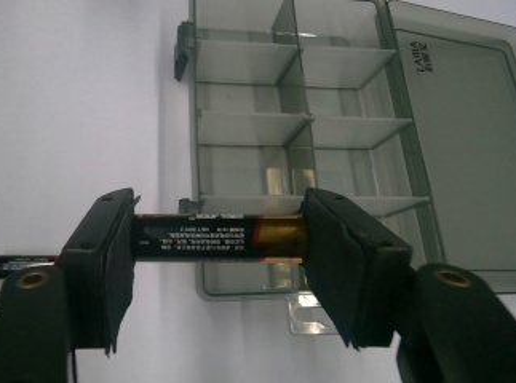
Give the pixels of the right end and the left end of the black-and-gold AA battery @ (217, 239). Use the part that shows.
(306, 239) and (132, 239)
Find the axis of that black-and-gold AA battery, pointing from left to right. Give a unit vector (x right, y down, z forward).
[0.98, 0.00, 0.20]
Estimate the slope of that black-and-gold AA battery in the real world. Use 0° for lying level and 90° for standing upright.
5 deg
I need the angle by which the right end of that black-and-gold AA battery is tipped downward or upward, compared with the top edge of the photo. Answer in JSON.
{"direction": "none", "degrees": 0}
